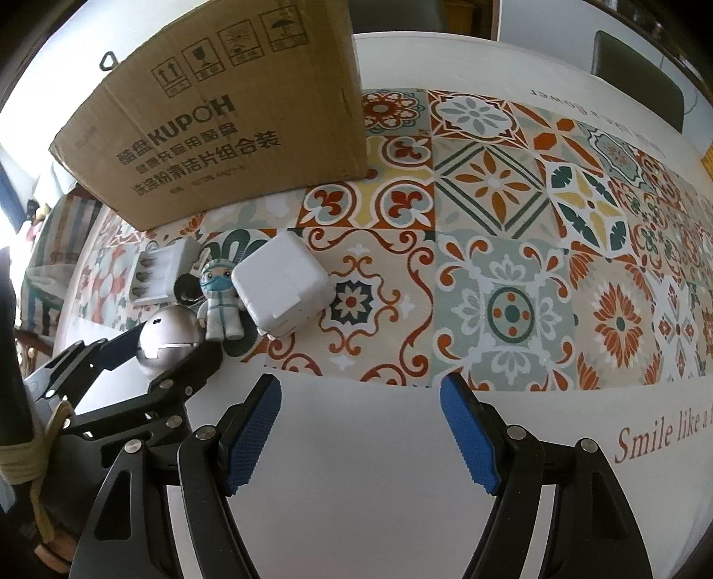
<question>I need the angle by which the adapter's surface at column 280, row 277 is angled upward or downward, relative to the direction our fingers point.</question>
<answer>33° up.</answer>
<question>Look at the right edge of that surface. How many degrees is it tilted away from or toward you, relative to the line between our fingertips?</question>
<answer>6° toward.</answer>
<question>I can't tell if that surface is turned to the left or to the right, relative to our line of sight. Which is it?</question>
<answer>Left.</answer>
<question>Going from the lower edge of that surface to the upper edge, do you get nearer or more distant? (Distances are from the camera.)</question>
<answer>More distant.</answer>
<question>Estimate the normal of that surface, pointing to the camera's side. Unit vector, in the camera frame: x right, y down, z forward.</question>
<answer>x=-0.12, y=-0.37, z=-0.92</answer>
